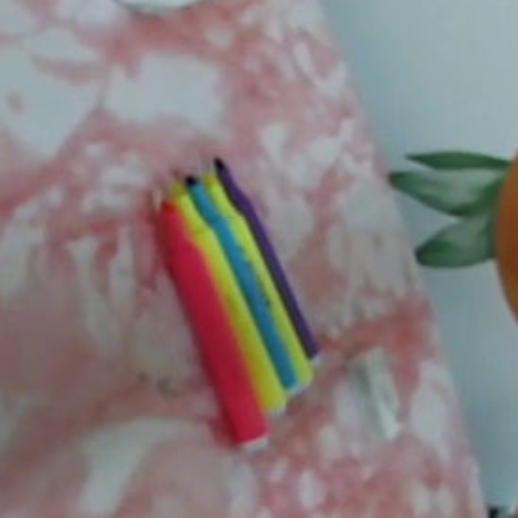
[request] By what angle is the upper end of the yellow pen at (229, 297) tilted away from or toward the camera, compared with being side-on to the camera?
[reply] 8° toward
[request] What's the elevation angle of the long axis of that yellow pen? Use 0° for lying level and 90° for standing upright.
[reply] 3°
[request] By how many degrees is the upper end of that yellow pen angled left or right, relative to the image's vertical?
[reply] 24° left
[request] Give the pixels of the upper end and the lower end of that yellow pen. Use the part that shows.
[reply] (177, 182) and (280, 412)
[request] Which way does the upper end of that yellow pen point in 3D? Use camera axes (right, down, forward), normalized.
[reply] [-0.40, -0.91, -0.10]
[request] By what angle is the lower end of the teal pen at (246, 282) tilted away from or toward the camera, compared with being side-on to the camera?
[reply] 10° away
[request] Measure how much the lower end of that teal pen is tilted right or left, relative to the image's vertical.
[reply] 25° right
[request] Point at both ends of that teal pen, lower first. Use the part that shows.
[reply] (296, 391) and (194, 175)
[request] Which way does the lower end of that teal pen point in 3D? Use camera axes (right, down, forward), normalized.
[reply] [0.42, 0.90, 0.15]
